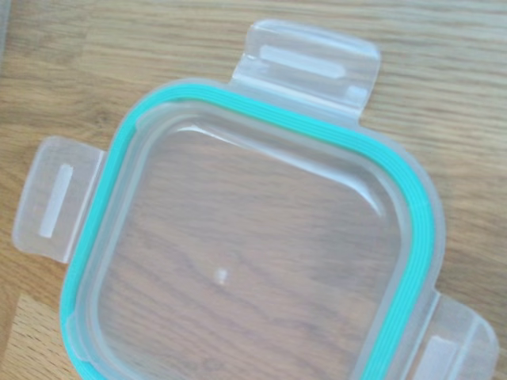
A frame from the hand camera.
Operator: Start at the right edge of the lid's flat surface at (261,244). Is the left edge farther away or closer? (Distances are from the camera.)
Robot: farther away
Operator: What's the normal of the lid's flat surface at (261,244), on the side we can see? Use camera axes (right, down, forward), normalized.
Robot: (-0.39, -0.04, -0.92)
